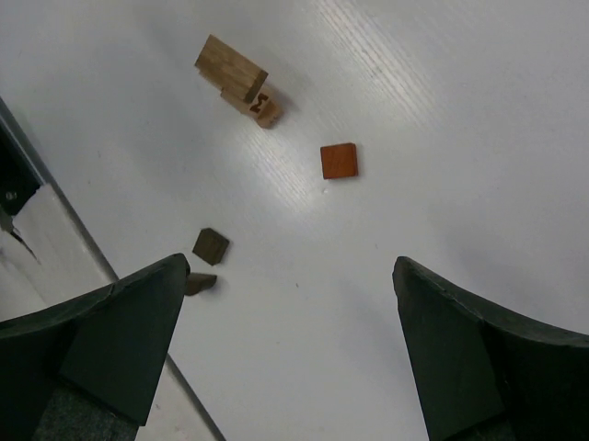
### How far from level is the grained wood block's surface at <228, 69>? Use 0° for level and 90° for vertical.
3 deg

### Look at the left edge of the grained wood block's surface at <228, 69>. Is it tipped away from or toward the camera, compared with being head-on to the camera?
away from the camera

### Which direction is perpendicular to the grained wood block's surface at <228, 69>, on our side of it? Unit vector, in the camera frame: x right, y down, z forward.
x=-0.34, y=0.08, z=-0.94

